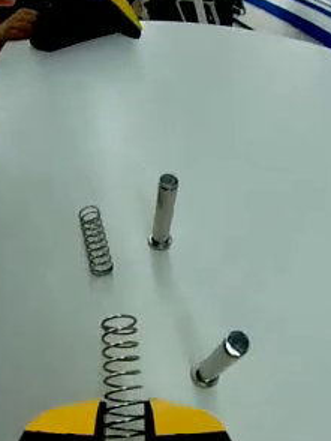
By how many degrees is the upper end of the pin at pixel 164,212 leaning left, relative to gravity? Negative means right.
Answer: 0
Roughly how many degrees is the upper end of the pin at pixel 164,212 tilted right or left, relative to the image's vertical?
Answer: 8 degrees right
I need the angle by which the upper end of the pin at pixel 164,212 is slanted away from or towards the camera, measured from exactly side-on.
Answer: 49 degrees towards
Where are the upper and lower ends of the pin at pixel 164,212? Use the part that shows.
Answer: 169,174 and 158,249
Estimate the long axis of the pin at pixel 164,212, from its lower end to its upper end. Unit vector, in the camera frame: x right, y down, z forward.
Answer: x=0.10, y=-0.64, z=-0.76
